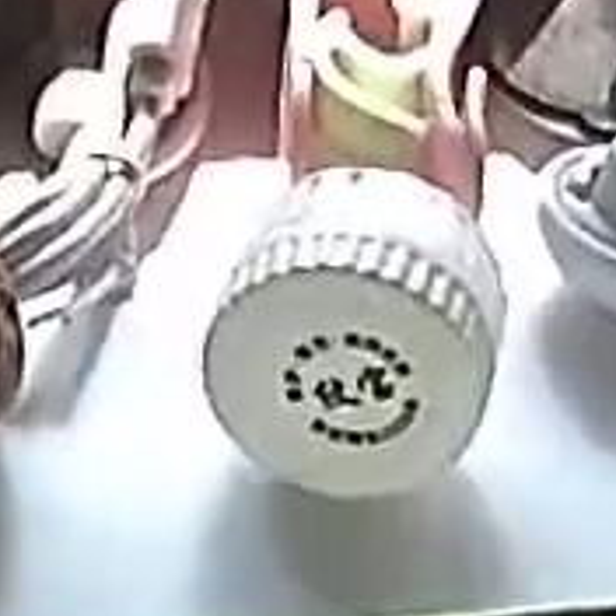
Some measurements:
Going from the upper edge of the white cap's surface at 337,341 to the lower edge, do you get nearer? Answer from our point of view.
No.

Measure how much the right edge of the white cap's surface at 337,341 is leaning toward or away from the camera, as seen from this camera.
3° toward.

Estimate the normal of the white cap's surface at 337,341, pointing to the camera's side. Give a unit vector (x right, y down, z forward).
[-0.05, 0.50, -0.86]

